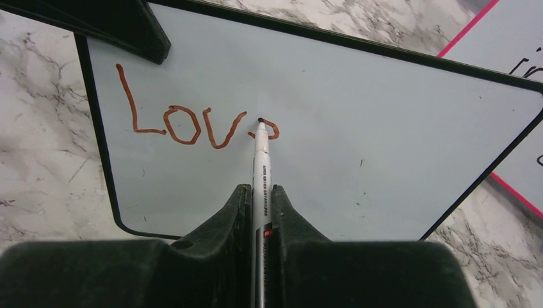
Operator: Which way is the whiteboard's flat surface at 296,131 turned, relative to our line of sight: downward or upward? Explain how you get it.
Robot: Normal (right, down, forward): (0.01, 0.63, -0.77)
Result: Down.
